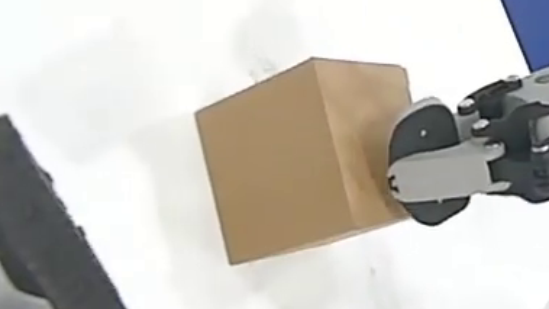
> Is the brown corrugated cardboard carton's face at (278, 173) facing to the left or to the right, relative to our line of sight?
Left
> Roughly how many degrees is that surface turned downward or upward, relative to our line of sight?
7° down
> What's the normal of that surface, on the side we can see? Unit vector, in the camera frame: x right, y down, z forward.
[-0.64, 0.07, -0.77]
